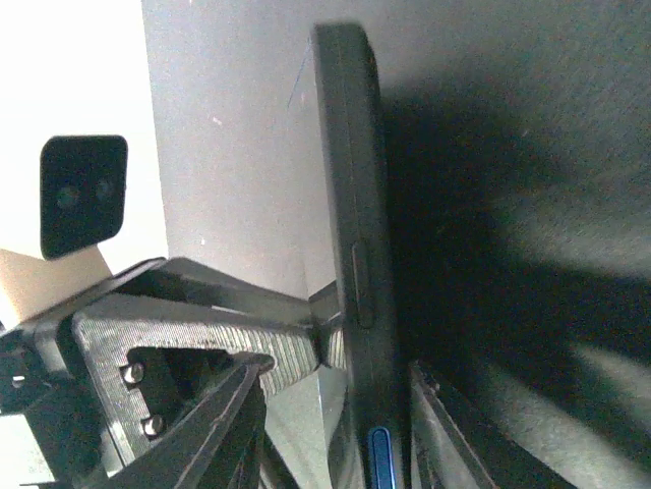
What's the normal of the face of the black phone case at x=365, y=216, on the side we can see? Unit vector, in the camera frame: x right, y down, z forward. (-0.01, 0.09, -1.00)
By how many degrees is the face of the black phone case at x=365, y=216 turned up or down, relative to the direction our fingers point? up by 20 deg
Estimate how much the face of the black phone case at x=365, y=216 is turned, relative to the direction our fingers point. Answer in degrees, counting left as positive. 0
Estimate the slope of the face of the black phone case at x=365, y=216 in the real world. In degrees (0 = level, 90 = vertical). 60 deg
